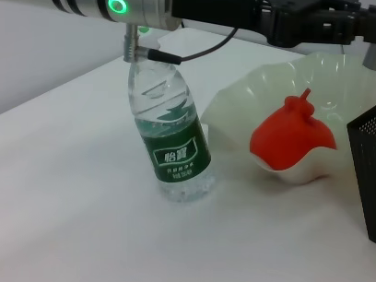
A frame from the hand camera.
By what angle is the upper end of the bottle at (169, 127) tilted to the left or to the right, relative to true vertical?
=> To the right by 2 deg
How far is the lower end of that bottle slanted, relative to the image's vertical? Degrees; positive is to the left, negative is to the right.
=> -17
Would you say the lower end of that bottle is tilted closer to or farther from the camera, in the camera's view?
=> Farther from the camera
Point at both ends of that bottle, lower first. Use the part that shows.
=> (191, 200) and (147, 54)
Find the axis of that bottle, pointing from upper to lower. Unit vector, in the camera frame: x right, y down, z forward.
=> x=0.26, y=0.88, z=0.39
